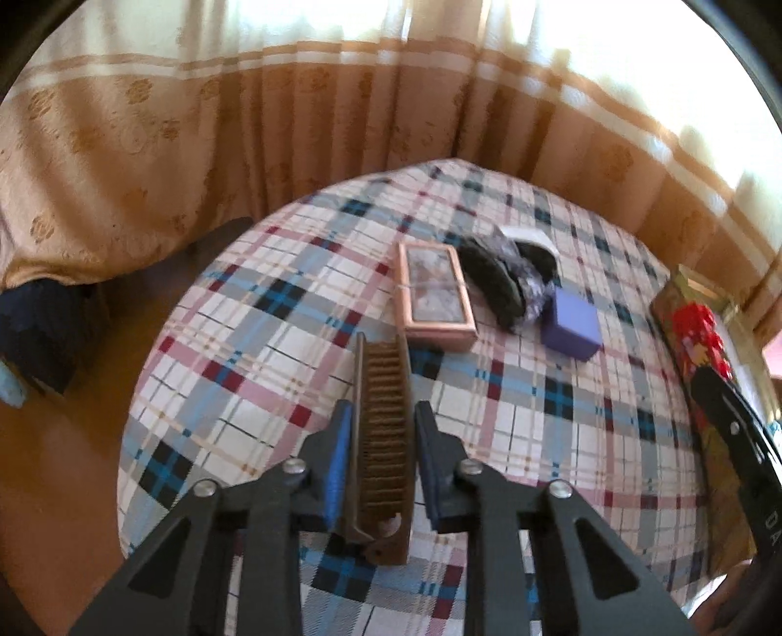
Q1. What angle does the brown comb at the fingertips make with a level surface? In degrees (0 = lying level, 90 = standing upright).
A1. 1 deg

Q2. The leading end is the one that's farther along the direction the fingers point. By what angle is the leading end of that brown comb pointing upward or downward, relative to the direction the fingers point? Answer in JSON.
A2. {"direction": "up", "degrees": 38}

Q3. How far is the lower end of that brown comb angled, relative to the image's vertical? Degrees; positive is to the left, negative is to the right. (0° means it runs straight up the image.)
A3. 2

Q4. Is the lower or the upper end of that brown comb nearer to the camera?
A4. the lower end

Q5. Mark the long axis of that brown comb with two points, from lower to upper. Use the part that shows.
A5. [378, 565] and [387, 329]

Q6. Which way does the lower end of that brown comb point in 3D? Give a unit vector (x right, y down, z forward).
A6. [-0.02, 0.76, -0.65]

